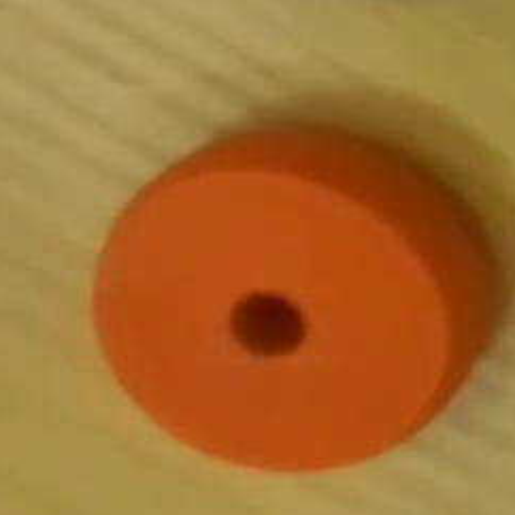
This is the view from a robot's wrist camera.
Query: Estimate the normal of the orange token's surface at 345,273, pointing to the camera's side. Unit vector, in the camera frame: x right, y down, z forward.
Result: (-0.44, 0.43, -0.79)
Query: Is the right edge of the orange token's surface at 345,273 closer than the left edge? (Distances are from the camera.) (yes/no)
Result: Yes
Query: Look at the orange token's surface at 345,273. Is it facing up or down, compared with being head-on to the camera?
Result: Down
